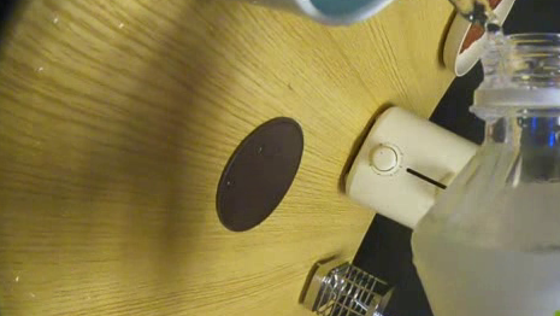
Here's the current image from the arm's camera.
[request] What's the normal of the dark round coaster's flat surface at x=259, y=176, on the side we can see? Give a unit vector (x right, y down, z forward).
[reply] (0.77, 0.40, -0.50)
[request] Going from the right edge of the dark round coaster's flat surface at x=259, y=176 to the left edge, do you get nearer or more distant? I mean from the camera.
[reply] Nearer.
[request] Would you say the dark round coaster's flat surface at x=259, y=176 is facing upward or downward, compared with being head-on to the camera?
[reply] Down.
